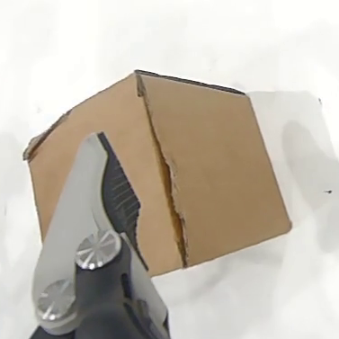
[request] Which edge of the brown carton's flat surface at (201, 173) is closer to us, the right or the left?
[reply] Left.
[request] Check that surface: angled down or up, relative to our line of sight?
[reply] Up.
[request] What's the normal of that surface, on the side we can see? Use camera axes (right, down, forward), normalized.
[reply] [0.66, -0.30, -0.69]
